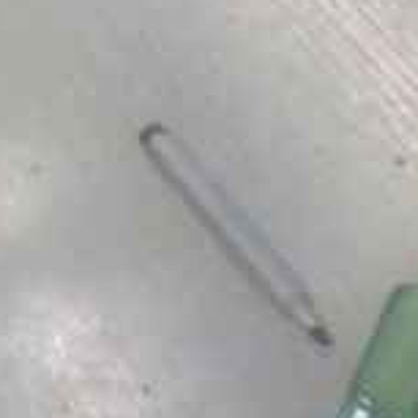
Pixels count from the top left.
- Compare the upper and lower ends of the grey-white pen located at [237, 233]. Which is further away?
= The upper end
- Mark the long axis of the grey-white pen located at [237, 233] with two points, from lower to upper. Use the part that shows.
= [332, 345] and [146, 125]
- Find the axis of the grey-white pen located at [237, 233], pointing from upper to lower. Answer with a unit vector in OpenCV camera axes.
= x=0.59, y=0.75, z=-0.30
